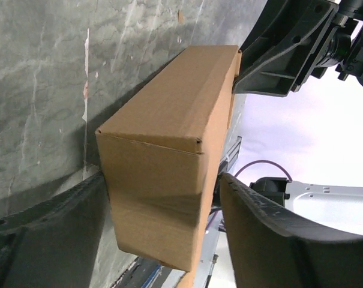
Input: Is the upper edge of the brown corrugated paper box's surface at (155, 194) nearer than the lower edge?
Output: yes
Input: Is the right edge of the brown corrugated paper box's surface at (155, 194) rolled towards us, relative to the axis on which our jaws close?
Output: yes
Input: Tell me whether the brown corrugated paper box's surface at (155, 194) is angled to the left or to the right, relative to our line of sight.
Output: to the left
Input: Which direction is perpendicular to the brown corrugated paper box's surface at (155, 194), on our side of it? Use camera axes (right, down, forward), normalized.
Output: (-0.24, 0.48, -0.84)
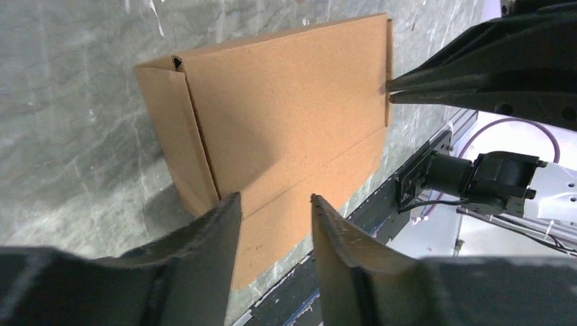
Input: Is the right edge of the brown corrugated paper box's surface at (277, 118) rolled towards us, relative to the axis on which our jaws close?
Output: no
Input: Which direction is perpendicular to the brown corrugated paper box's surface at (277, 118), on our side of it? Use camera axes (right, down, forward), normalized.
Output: (0.71, 0.25, -0.66)
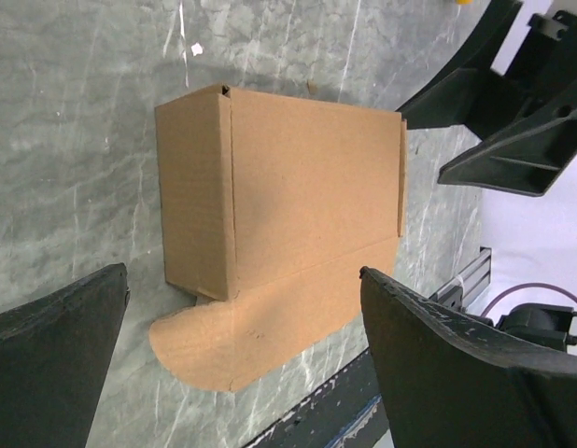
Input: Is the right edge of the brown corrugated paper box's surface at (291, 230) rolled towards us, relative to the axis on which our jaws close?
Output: no
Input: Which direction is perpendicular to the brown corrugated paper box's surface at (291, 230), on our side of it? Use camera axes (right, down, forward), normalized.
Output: (0.78, 0.10, -0.62)
